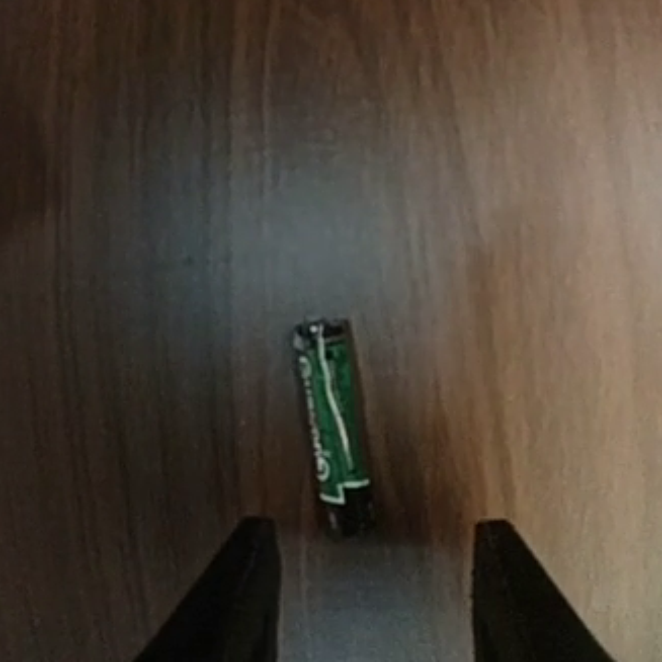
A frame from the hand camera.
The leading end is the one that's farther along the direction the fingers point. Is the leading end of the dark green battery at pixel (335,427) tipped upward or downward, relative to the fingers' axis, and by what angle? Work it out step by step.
Ends: upper (319,319); lower (351,535)
Axis, lower to upper (right, down, forward): (-0.14, -0.99, -0.06)
Fingers: (0.06, -0.58, 0.81)
Result: 58 degrees upward
